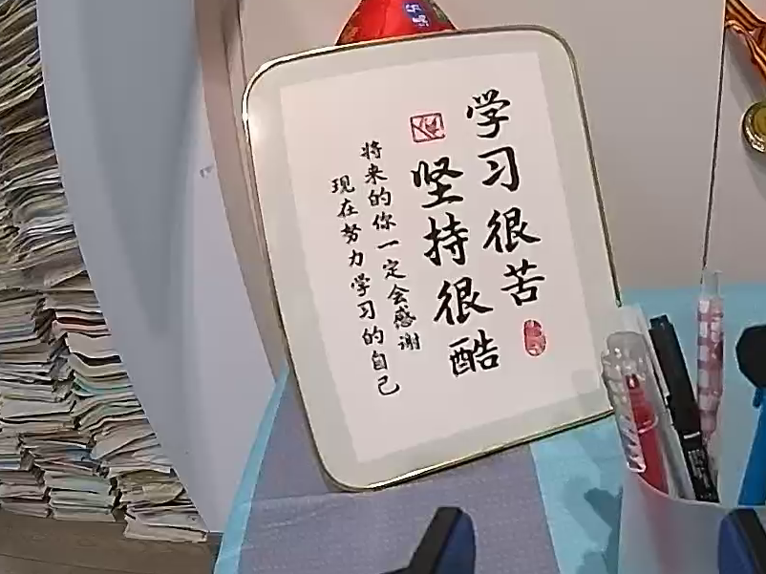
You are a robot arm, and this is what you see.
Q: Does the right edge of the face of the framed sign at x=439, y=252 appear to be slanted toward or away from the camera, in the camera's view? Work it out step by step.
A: Normal (right, down, forward): x=0.08, y=-0.01, z=-1.00
Result: away
